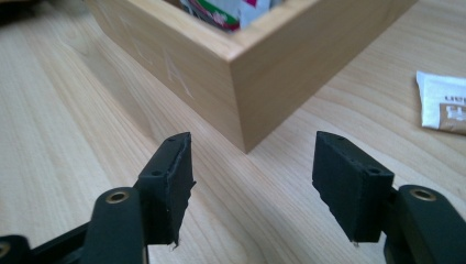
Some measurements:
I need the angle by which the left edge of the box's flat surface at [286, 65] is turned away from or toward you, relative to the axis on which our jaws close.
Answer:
41 deg toward.
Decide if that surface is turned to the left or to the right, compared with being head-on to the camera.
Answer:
Right.
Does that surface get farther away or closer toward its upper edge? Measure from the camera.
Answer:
Closer.
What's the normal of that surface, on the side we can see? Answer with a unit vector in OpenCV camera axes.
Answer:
(0.66, 0.55, -0.51)
